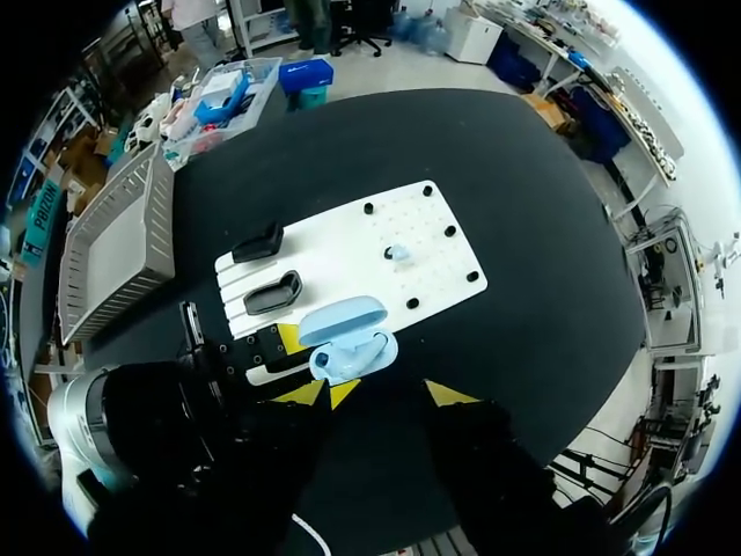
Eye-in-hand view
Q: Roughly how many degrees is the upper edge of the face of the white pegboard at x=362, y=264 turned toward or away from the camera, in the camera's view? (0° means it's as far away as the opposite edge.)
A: 17 degrees away
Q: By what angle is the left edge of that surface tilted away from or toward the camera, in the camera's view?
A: 1 degree toward
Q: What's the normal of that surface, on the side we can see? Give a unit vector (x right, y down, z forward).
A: x=0.05, y=-0.24, z=-0.97
